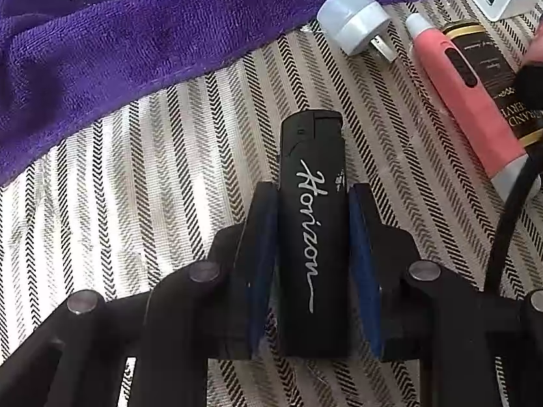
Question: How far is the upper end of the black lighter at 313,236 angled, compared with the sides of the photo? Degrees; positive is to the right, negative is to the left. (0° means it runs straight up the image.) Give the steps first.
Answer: Ends: upper 311,109; lower 314,360
Result: -1

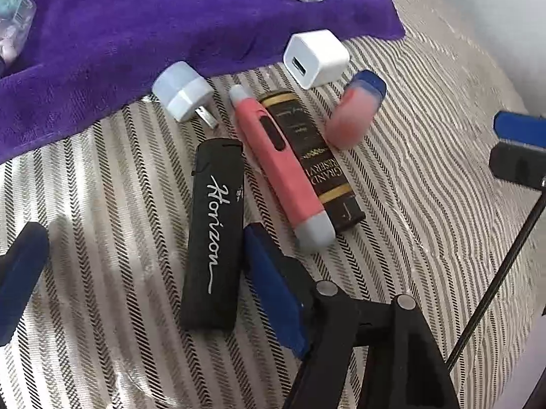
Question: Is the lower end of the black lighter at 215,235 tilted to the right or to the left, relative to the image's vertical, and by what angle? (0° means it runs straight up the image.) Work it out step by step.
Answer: Ends: lower 203,331; upper 221,138
Result: To the left by 5 degrees.

